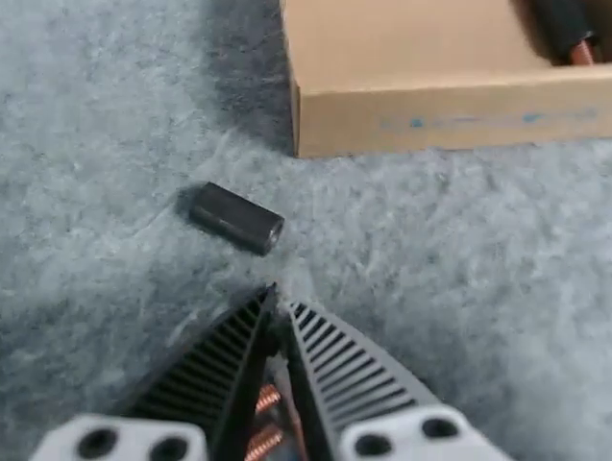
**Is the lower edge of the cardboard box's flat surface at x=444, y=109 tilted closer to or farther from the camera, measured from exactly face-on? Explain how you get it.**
Normal (right, down, forward): (0.10, 0.95, -0.30)
Result: farther

